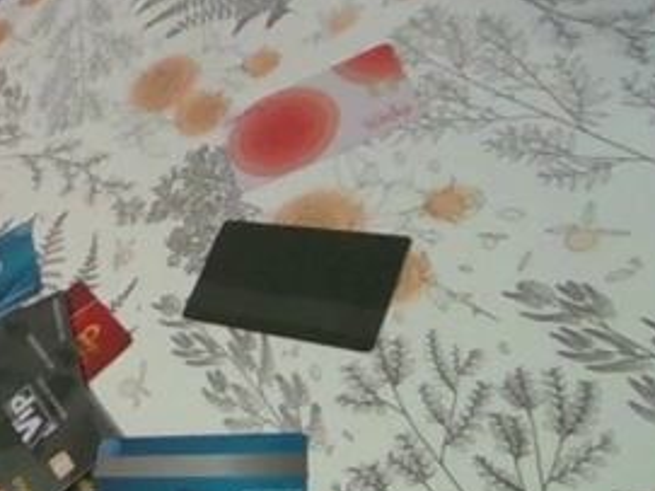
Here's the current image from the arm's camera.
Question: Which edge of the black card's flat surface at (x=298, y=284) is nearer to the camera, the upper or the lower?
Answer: lower

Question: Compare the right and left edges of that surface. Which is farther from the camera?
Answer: left

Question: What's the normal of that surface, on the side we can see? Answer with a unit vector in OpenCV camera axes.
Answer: [-0.39, -0.56, -0.73]

